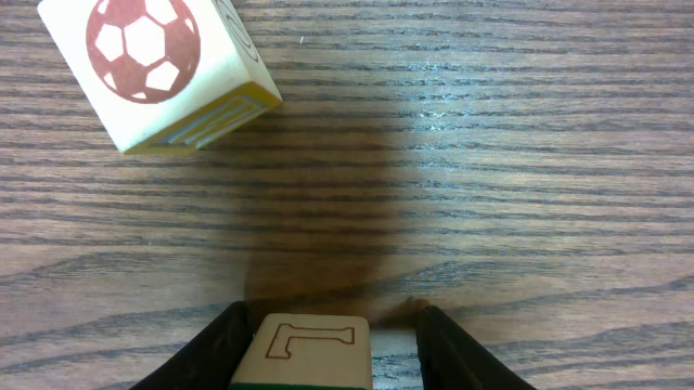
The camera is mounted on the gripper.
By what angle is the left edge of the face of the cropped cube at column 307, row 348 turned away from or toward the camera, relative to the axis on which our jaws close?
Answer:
0 degrees
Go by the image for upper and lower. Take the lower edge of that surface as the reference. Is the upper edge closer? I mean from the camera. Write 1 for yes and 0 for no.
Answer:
0
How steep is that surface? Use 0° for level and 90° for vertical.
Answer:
90 degrees
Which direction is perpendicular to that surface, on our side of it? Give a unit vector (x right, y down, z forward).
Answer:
x=0.01, y=-0.99, z=-0.11
